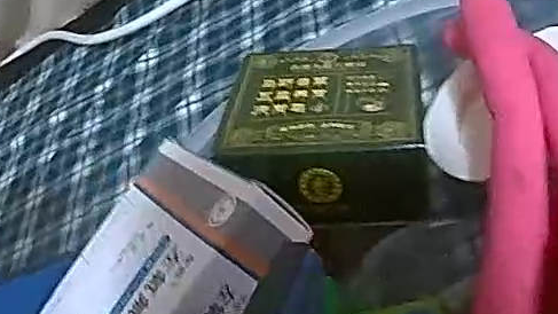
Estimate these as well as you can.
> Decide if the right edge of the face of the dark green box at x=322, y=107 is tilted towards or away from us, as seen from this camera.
Towards
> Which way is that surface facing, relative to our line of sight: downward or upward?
Up
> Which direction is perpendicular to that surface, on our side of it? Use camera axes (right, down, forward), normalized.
x=-0.18, y=-0.81, z=-0.56
